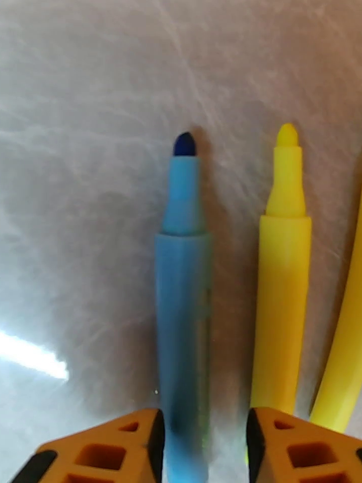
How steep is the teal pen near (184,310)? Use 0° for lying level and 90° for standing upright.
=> 2 degrees.
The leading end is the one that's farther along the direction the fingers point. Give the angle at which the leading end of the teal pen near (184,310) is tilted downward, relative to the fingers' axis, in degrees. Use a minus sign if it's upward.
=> -70
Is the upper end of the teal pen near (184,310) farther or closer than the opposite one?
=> Closer.
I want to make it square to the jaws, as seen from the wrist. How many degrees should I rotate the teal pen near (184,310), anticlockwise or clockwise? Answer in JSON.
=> {"turn": "anticlockwise", "degrees": 1}
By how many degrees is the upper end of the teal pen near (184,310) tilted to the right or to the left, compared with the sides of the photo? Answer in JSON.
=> {"direction": "none", "degrees": 0}
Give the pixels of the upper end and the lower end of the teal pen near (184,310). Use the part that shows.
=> (186,132) and (185,482)
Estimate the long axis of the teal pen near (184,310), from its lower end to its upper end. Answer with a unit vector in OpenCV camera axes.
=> x=0.00, y=-0.99, z=-0.12
